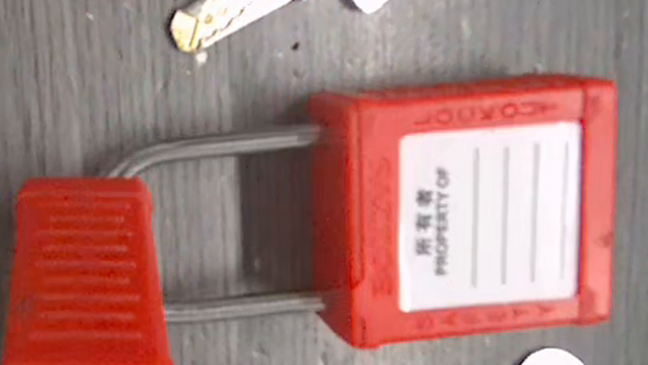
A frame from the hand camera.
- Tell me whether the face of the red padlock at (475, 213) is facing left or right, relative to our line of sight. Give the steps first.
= Normal (right, down, forward): (0.42, 0.14, -0.90)
Result: Right
